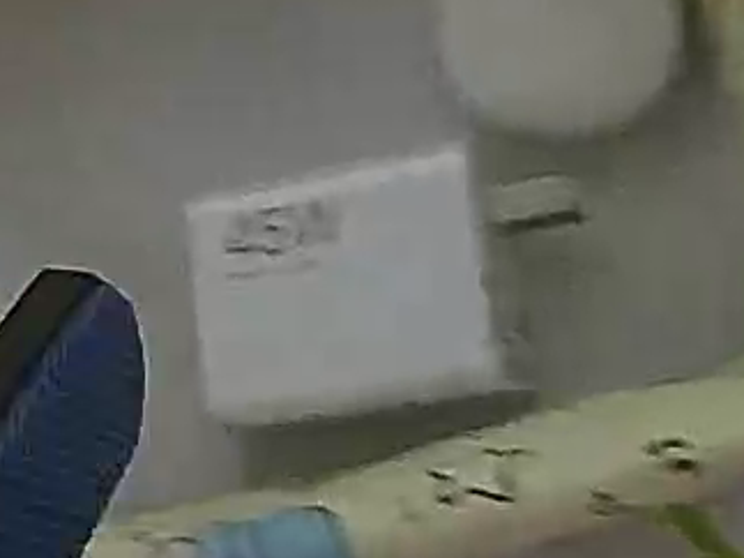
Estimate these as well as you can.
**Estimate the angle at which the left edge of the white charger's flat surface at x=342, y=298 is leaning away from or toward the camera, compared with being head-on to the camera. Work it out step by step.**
Normal (right, down, forward): (-0.34, -0.12, -0.93)
Result: 21° away

